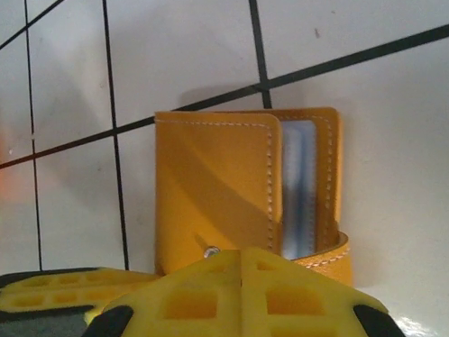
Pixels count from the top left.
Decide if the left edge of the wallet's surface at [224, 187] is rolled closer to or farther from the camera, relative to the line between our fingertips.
farther
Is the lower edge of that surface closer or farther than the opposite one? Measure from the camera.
farther
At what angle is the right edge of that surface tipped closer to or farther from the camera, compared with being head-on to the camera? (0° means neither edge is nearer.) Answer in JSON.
{"direction": "closer", "degrees": 43}
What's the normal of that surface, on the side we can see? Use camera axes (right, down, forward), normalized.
(-0.68, 0.12, -0.72)
